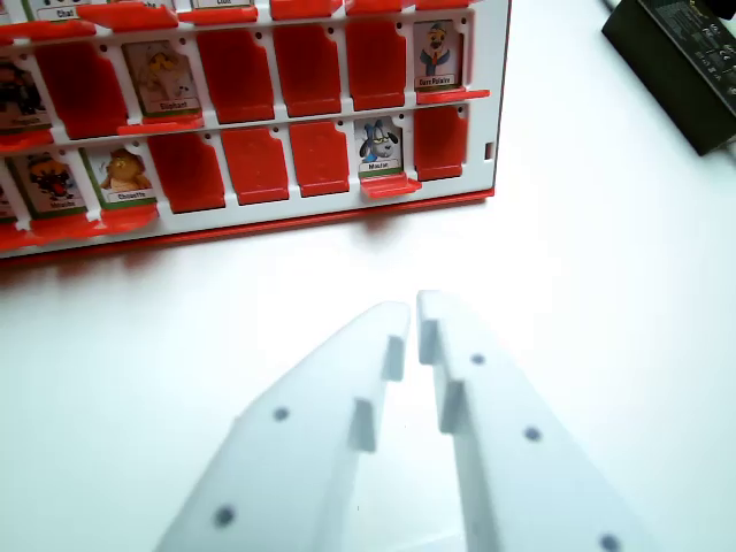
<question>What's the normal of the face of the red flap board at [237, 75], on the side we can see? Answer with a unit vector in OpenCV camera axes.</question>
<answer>(0.17, 0.48, -0.86)</answer>
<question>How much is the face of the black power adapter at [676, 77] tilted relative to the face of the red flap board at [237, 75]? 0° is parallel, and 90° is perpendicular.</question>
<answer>76°</answer>
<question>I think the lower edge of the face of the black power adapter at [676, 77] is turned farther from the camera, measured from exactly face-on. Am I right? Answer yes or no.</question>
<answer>yes</answer>
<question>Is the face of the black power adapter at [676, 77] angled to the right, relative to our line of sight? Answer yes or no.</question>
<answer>no</answer>
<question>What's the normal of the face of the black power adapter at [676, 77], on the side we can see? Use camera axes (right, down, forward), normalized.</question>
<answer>(-0.89, 0.39, -0.24)</answer>
